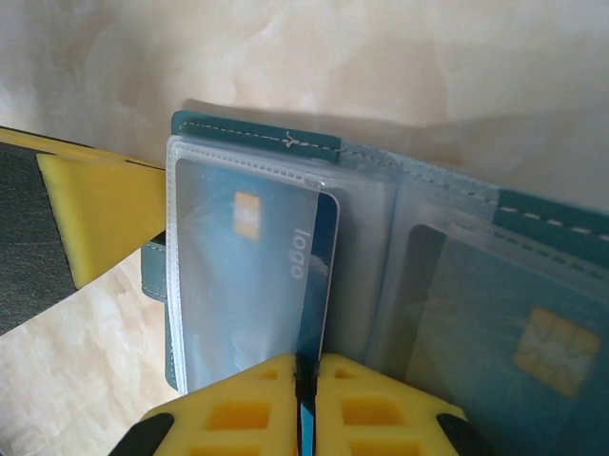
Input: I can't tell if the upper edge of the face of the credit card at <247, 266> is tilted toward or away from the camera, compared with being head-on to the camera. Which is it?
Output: toward the camera
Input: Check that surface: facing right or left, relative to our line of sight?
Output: left
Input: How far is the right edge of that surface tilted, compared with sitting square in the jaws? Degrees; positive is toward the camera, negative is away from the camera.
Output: 31
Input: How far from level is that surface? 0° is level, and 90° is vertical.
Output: 2°
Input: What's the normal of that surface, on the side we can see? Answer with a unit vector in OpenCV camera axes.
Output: [-0.51, 0.20, -0.83]
